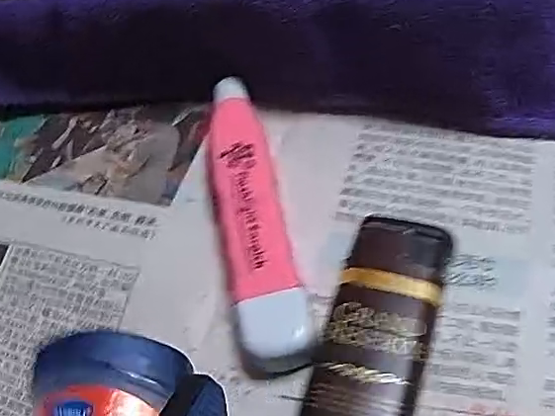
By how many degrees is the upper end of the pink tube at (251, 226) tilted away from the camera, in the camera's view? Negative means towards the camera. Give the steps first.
Ends: upper (225, 78); lower (283, 373)
Axis, lower to upper (right, down, forward): (-0.18, -0.77, 0.61)
Result: 39
